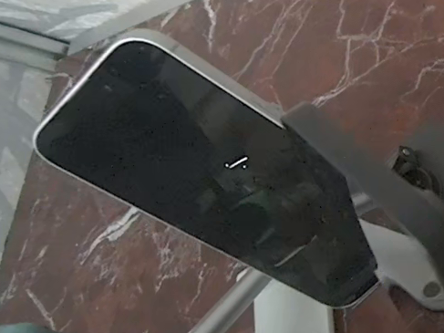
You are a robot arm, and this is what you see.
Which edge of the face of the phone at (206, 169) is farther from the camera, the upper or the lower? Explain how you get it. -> Normal (right, down, forward): x=-0.27, y=0.60, z=-0.76
Result: Lower
